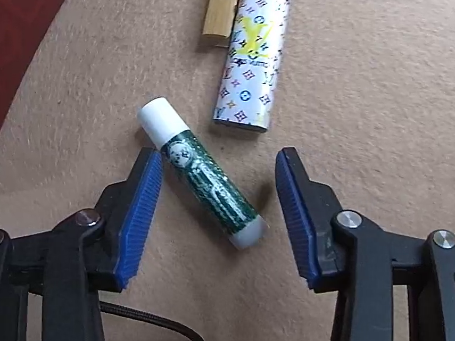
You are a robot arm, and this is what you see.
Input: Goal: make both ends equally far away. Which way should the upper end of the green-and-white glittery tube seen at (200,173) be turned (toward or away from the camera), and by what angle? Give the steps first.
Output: Ends: upper (145,103); lower (258,241)
Axis, lower to upper (right, down, forward): [-0.64, -0.76, 0.08]
Result: turn it toward the camera by 8 degrees
